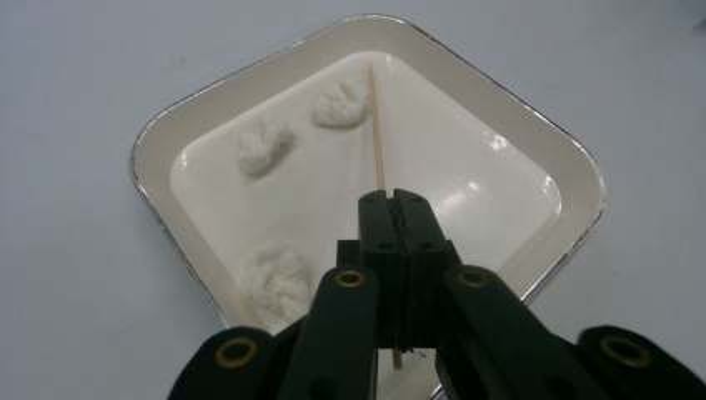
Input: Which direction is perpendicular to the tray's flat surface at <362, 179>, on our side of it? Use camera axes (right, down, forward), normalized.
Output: (0.03, -0.48, -0.87)
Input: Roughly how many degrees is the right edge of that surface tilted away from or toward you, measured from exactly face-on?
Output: away from me by 3 degrees
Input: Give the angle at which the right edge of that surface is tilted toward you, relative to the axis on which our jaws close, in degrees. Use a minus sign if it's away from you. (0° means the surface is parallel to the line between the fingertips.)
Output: -2
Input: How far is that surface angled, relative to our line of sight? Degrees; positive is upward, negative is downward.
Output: 32
